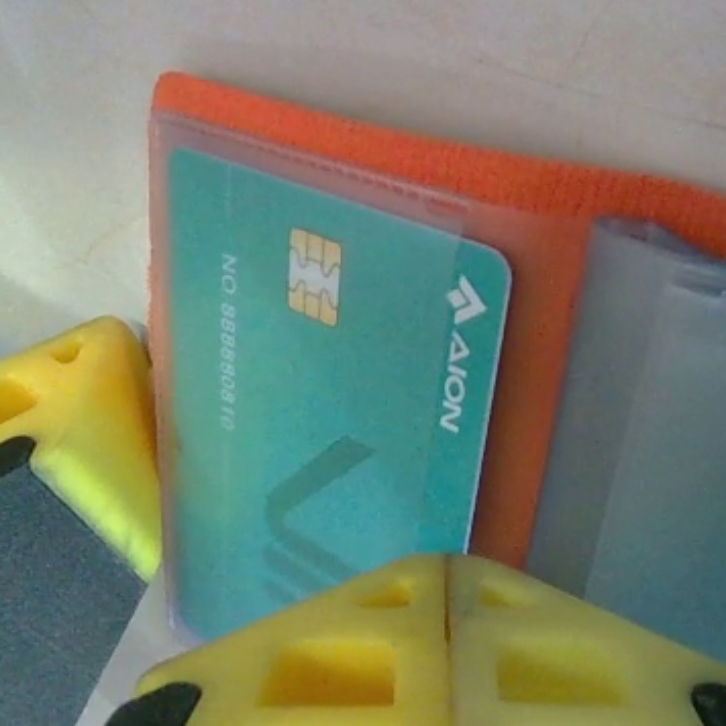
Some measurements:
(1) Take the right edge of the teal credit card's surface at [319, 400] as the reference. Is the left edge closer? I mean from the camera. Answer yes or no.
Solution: No.
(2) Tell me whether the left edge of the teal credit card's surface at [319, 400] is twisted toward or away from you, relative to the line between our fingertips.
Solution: Away from me.
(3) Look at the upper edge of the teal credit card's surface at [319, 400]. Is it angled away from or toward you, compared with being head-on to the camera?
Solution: Toward me.
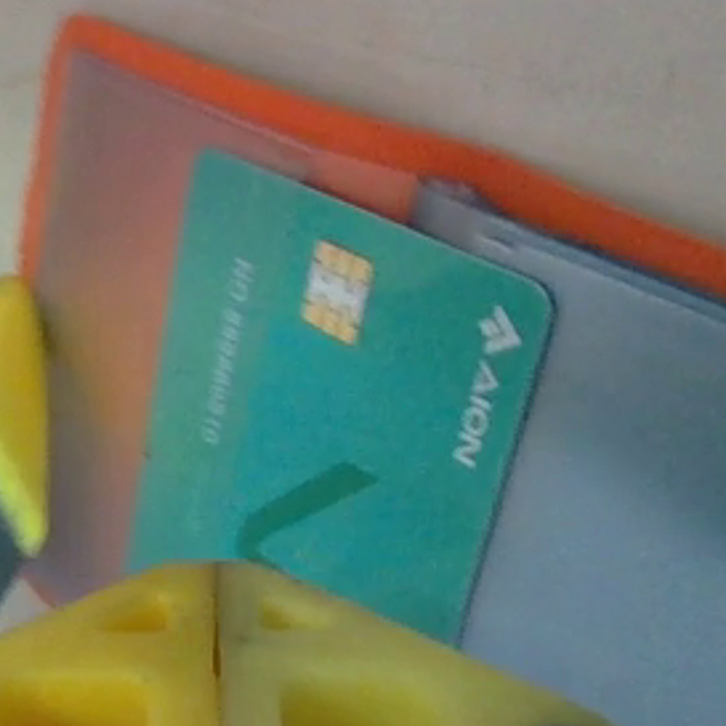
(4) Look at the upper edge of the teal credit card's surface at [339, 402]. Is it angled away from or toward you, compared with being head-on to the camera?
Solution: Toward me.
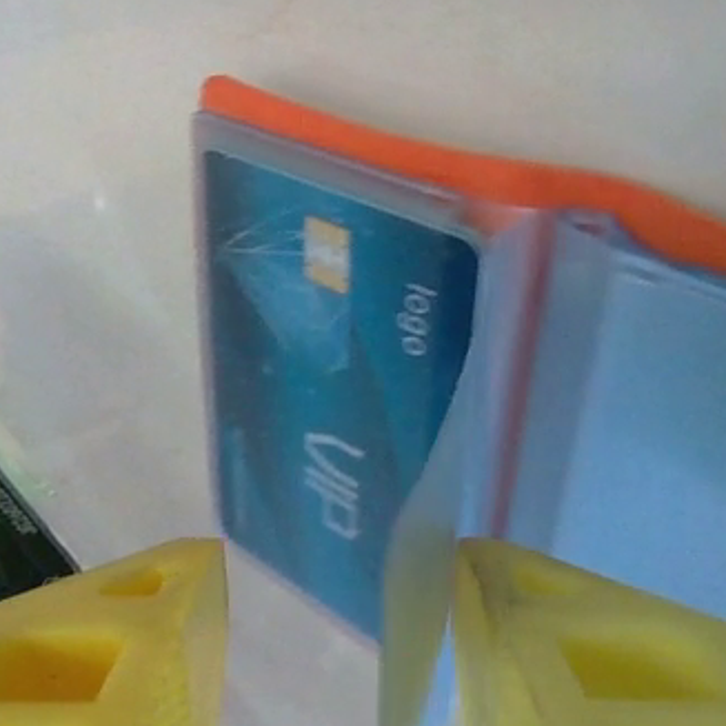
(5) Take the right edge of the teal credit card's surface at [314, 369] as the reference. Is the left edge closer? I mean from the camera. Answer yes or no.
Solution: No.
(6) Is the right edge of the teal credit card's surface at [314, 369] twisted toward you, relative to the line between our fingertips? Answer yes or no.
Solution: Yes.
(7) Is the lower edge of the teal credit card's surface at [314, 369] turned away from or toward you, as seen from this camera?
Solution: Away from me.
